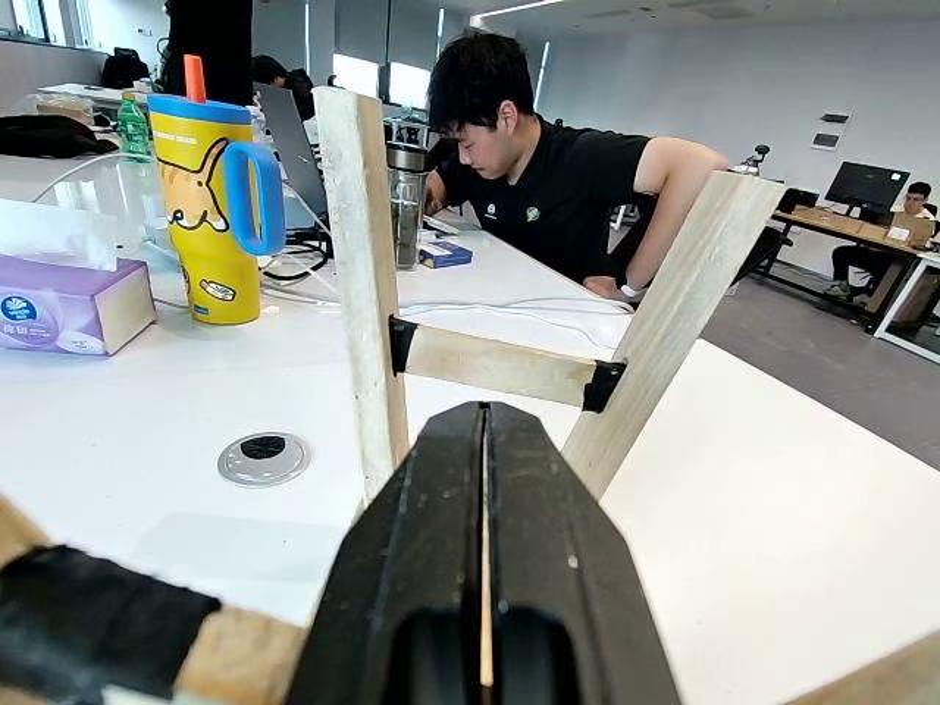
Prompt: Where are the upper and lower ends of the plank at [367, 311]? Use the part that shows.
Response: [345, 88] and [386, 498]

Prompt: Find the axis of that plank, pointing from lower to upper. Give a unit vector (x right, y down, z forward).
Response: [-0.01, -0.95, -0.30]

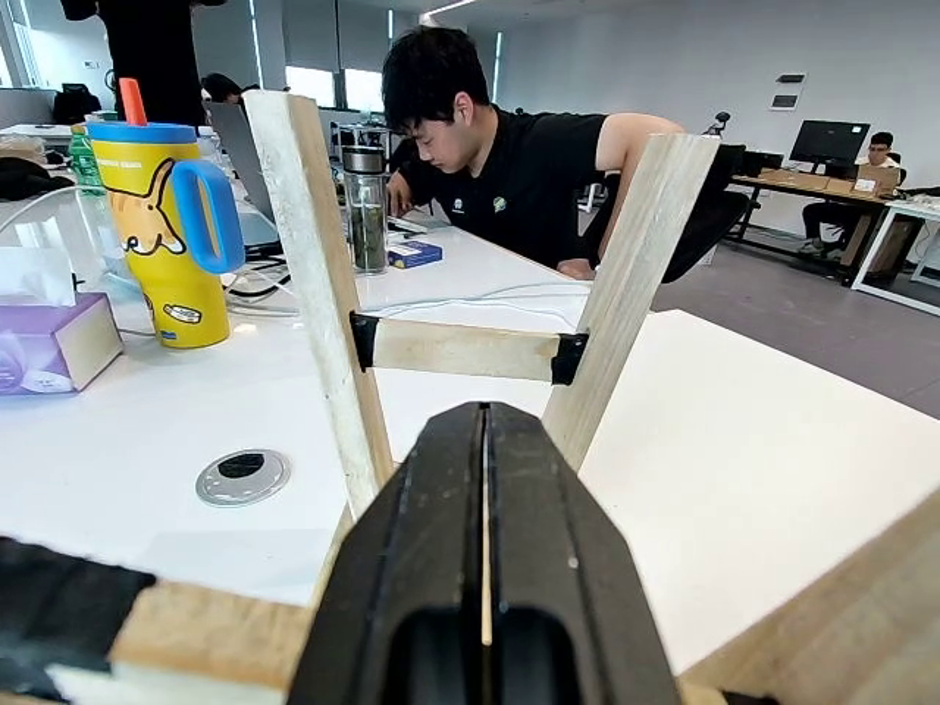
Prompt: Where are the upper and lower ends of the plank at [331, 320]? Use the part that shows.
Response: [278, 90] and [375, 511]

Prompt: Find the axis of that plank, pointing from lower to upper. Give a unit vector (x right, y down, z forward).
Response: [-0.08, -0.92, -0.37]

